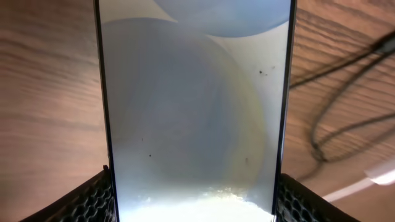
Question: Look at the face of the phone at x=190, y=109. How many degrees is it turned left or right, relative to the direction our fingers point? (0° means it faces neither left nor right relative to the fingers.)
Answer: 0 deg

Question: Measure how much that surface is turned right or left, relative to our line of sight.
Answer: left by 2 deg

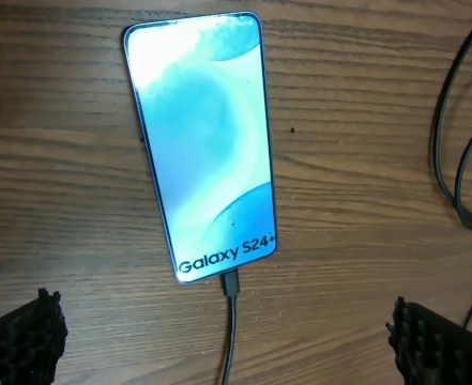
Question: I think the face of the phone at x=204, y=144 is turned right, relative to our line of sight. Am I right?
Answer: yes

